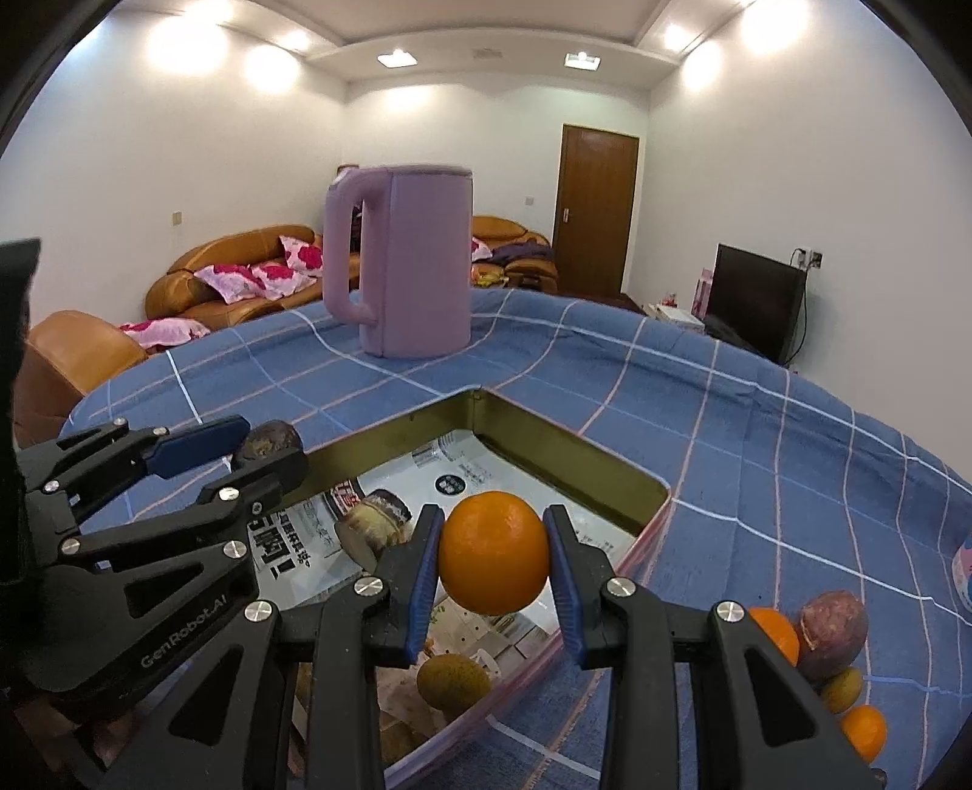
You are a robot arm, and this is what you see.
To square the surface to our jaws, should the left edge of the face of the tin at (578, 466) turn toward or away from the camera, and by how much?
turn it 46 degrees toward the camera

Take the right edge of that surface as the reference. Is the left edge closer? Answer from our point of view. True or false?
false

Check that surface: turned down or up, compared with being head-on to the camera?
down

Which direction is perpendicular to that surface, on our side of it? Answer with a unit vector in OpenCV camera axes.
x=-0.72, y=0.34, z=-0.60

